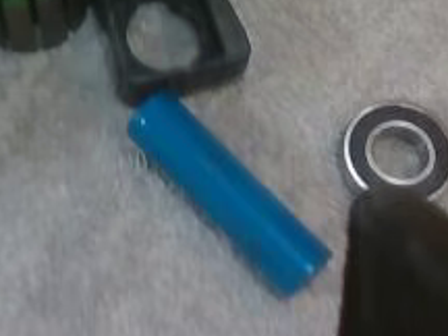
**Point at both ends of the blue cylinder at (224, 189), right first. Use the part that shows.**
(314, 277) and (140, 105)

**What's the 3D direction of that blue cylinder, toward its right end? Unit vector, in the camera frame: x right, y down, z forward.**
[0.71, 0.69, -0.13]

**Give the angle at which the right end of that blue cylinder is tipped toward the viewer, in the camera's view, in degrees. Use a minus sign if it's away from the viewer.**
7

